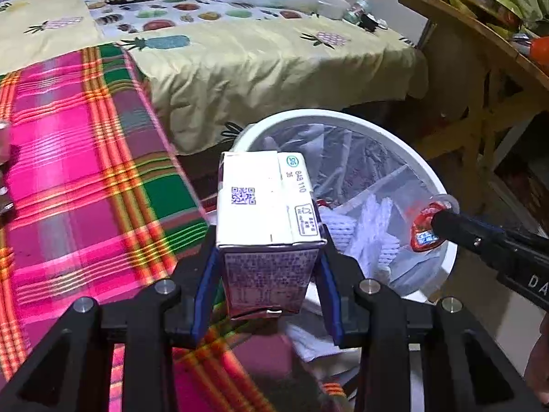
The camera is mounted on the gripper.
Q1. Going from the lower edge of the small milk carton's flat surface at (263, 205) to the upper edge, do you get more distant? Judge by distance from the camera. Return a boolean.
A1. true

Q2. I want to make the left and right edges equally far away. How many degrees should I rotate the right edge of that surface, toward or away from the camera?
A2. turn it toward the camera by 3 degrees

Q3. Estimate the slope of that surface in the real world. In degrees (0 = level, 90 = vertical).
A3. 9 degrees

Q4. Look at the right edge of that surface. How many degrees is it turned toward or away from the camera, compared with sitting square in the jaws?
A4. away from the camera by 2 degrees

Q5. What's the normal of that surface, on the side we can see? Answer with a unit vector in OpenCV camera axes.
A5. (0.08, -0.57, -0.82)

